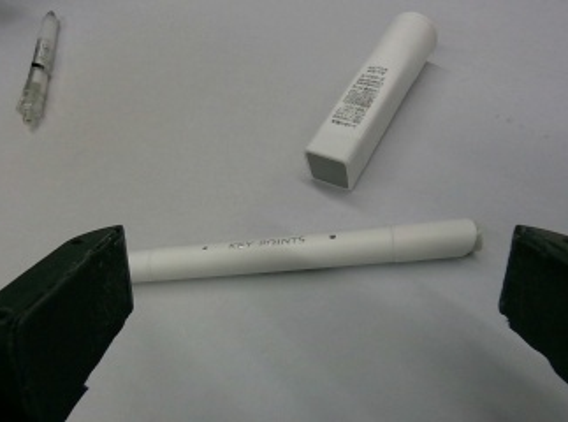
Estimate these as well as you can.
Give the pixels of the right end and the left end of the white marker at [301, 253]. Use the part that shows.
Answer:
[479, 238] and [129, 267]
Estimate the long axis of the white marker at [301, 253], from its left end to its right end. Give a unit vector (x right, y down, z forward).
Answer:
[0.98, -0.11, -0.19]
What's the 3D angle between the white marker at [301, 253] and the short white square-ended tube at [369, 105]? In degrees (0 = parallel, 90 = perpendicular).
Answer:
58°
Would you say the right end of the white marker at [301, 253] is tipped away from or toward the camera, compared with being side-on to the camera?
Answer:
toward the camera
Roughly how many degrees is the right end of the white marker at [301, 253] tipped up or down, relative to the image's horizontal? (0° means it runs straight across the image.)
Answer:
5° up
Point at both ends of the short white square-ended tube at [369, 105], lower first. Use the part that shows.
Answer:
[321, 181] and [426, 17]
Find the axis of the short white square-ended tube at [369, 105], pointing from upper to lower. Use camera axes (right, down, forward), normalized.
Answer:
[-0.52, 0.79, -0.34]
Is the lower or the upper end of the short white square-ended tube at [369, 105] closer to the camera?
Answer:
the lower end
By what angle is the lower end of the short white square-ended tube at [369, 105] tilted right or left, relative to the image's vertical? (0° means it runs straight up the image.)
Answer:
33° left
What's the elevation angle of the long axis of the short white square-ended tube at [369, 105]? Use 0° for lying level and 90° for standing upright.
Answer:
3°
